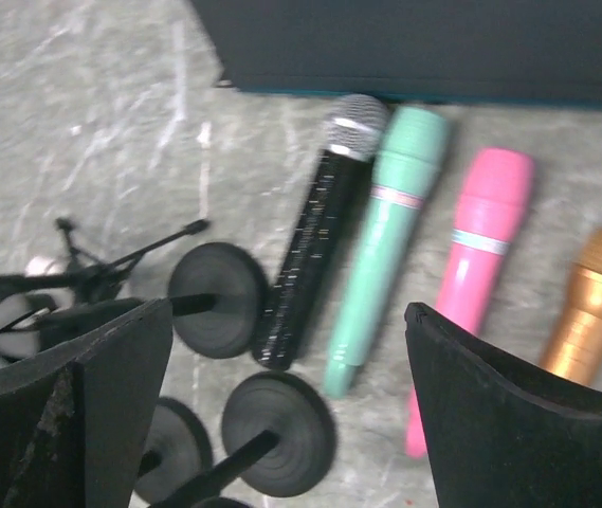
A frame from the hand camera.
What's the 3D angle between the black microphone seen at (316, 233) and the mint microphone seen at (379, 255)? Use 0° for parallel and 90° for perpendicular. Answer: 3°
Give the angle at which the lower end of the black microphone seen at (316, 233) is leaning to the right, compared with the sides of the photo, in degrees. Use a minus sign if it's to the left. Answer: -20
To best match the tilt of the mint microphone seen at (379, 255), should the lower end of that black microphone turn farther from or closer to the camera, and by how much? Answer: Turn it 1° closer to the camera
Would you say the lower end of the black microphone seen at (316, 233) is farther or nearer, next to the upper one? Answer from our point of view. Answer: Farther
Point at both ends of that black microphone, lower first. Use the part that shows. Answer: (268, 368) and (365, 95)
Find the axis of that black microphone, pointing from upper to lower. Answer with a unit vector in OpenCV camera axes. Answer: [-0.32, 0.92, 0.23]
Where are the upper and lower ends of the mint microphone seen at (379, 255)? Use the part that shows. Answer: (428, 110) and (332, 397)
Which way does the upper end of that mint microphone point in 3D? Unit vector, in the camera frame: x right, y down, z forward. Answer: [0.28, -0.94, -0.21]
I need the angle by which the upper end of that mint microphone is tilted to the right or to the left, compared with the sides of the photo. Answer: 19° right
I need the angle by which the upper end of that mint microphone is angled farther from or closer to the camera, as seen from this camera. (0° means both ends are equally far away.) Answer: 11° closer
